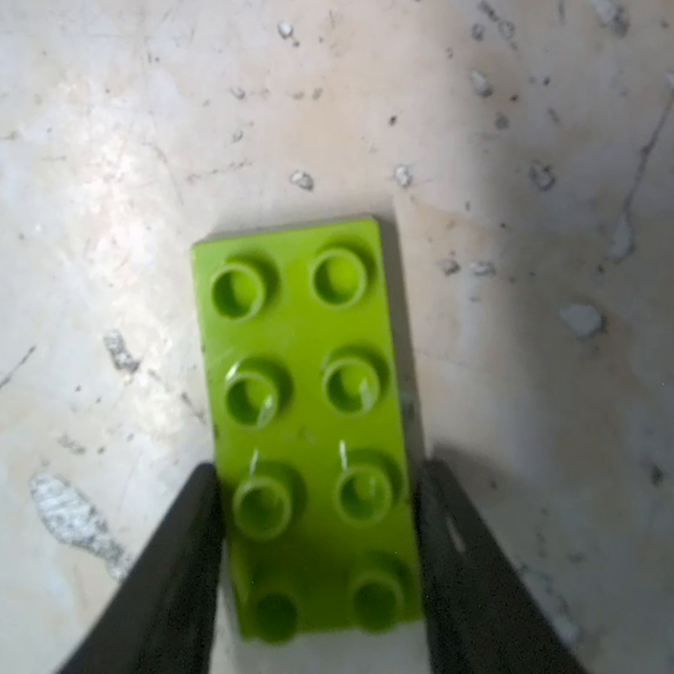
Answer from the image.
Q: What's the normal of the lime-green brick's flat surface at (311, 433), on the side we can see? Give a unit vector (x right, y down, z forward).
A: [0.04, 0.24, -0.97]
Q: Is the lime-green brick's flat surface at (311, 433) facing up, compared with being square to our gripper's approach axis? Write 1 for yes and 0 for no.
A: 1
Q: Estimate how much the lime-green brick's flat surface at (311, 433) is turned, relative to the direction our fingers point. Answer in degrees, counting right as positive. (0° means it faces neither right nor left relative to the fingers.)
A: -1
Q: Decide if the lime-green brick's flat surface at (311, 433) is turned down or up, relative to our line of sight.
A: down
